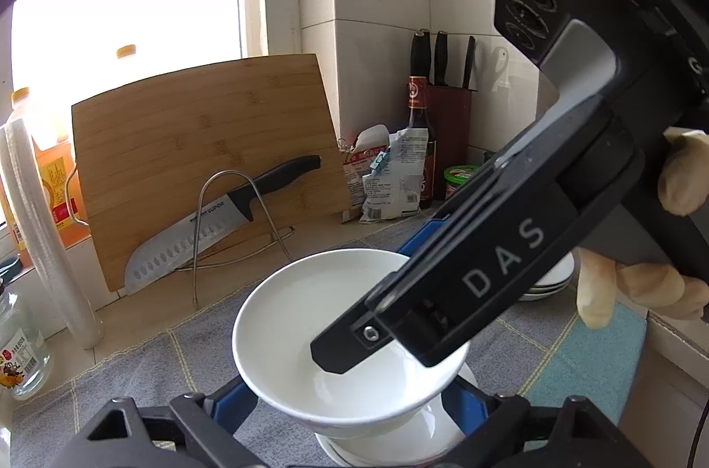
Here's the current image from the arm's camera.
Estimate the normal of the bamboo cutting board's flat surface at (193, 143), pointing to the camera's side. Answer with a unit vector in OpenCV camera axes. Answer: [0.52, 0.01, -0.86]
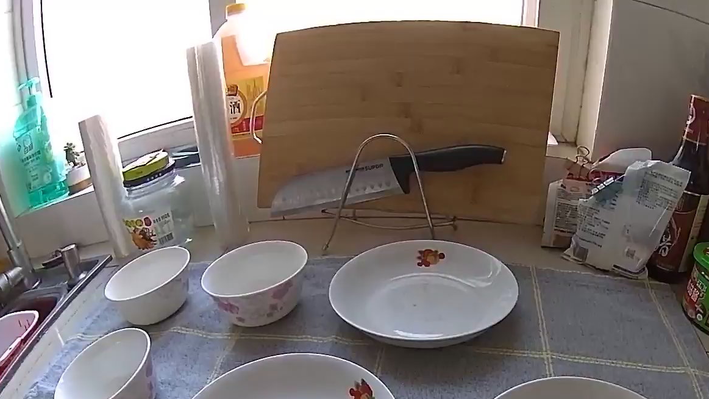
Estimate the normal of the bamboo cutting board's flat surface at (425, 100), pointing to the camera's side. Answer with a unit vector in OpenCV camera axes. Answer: [-0.34, 0.00, -0.94]
